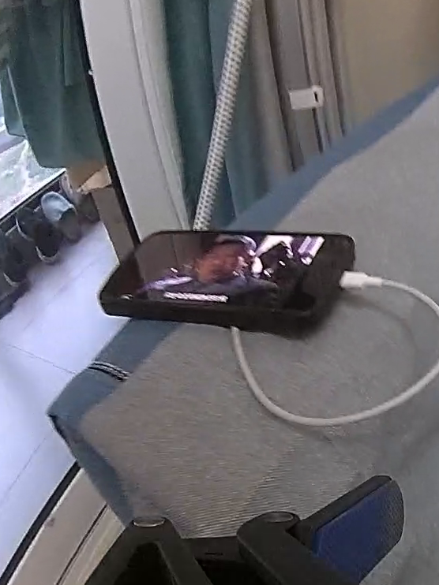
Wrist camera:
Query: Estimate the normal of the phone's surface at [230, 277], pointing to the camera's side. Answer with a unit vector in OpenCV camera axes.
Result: x=-0.29, y=-0.78, z=-0.55
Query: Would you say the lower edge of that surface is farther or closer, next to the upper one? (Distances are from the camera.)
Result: closer
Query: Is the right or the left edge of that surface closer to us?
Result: right
